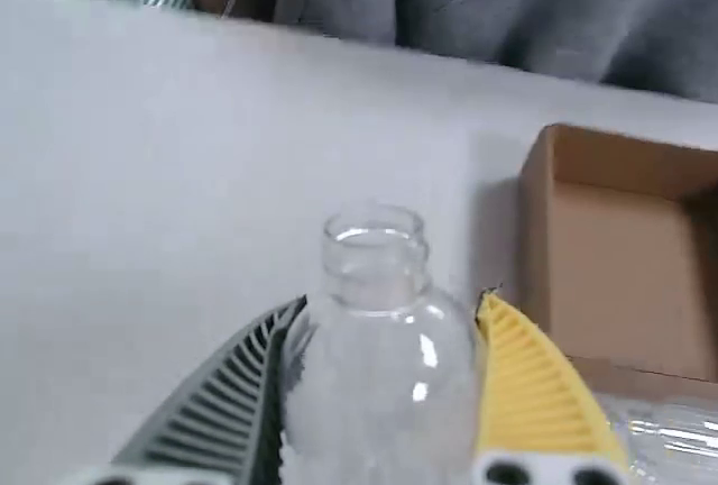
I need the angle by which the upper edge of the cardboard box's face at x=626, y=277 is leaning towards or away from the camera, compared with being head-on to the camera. 28° away.
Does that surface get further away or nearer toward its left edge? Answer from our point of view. Nearer.
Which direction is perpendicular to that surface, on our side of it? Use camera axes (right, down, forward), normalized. [0.07, -0.45, -0.89]
